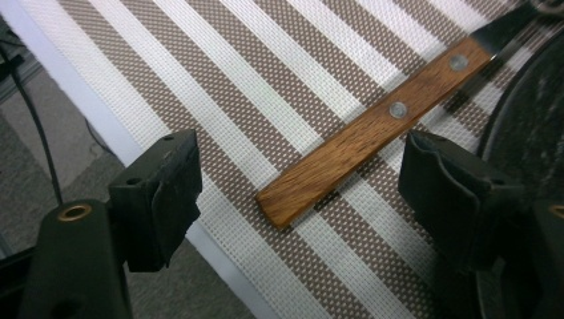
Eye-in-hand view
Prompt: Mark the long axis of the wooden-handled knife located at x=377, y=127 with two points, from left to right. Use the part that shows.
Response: x=265, y=215 and x=534, y=4

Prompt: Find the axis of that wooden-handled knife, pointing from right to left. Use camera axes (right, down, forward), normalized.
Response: [-0.79, 0.61, -0.07]

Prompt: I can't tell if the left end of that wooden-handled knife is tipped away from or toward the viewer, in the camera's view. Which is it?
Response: toward the viewer

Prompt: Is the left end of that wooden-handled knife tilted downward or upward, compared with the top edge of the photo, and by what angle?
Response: 38 deg downward

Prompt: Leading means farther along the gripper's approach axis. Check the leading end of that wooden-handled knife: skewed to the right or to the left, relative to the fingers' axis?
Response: to the right

